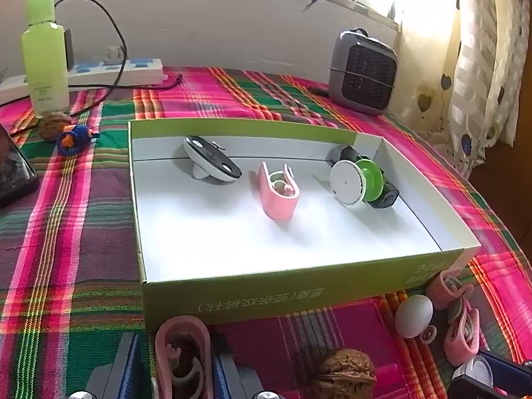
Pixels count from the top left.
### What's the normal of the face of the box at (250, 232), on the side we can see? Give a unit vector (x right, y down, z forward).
(0.24, -0.78, -0.58)

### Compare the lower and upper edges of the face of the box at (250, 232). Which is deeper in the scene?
Upper.

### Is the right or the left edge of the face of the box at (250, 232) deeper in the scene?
Right.

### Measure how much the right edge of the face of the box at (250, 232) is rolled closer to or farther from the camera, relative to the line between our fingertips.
Farther by 1 degree.

